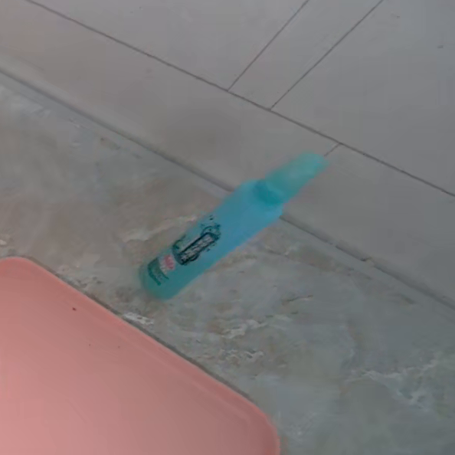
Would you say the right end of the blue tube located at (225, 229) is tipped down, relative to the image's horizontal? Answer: No
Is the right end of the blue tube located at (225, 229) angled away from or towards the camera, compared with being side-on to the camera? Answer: Towards
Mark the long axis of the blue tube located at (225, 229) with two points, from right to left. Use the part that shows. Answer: (319, 154) and (147, 291)
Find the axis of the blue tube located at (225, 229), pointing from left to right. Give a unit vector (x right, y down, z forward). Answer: x=0.54, y=-0.53, z=-0.65
